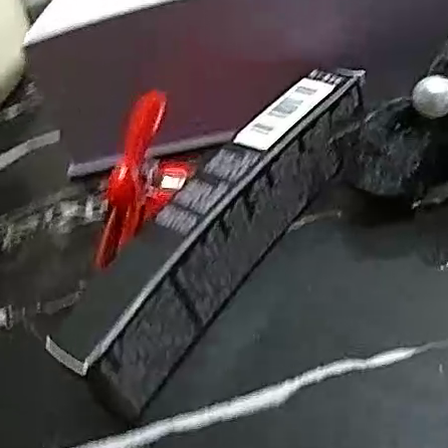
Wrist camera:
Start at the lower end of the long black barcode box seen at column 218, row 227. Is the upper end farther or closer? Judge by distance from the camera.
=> Farther
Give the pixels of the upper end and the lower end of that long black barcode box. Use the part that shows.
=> column 362, row 75 and column 93, row 394
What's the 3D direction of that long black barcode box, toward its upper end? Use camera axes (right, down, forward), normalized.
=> [0.61, -0.69, 0.38]
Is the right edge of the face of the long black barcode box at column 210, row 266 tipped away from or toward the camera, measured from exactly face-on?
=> Away from the camera
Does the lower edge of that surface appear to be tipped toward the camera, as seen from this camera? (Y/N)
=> N
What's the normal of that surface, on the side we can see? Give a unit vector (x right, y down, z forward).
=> [0.70, 0.25, -0.67]
